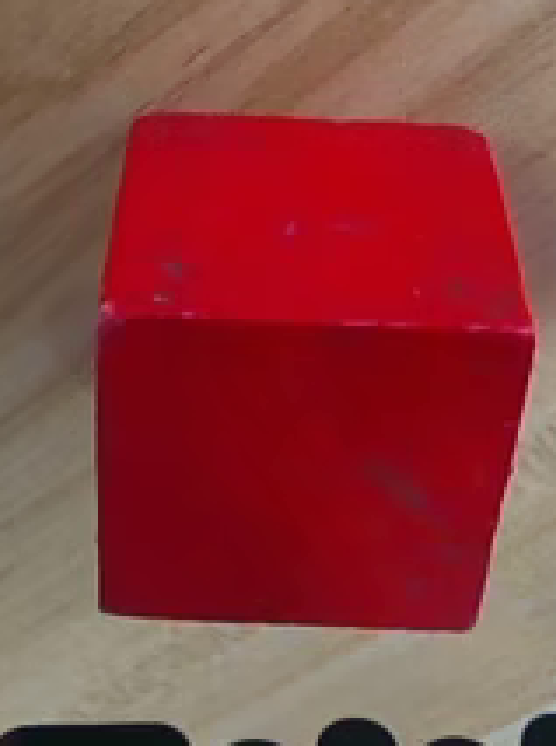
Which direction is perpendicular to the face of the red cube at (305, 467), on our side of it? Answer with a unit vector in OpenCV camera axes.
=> x=0.01, y=0.59, z=-0.81
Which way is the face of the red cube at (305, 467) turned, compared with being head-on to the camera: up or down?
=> Down
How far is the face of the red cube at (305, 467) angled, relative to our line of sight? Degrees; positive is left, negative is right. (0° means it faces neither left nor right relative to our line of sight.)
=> -2
